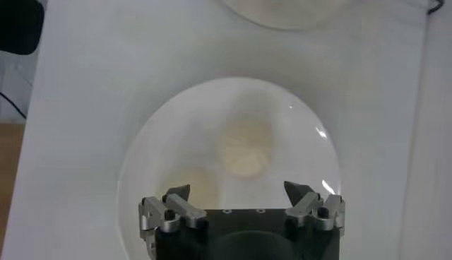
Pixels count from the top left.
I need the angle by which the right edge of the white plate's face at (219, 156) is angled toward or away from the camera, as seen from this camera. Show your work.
Normal (right, down, forward): x=0.27, y=0.03, z=-0.96
Result: Away by 14°.
